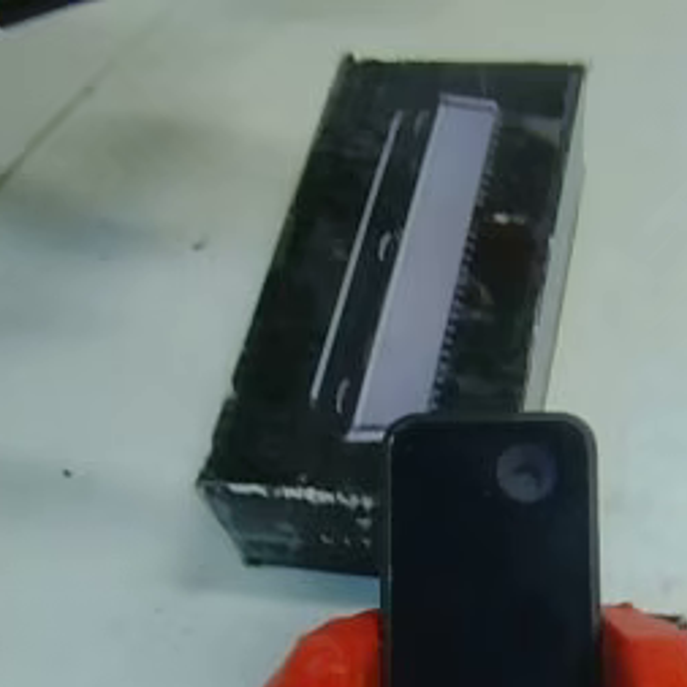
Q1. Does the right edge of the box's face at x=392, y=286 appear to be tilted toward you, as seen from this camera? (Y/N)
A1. Y

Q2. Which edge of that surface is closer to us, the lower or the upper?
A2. The lower edge.

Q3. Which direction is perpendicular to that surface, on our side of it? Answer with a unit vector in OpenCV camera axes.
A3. x=-0.20, y=-0.70, z=-0.69

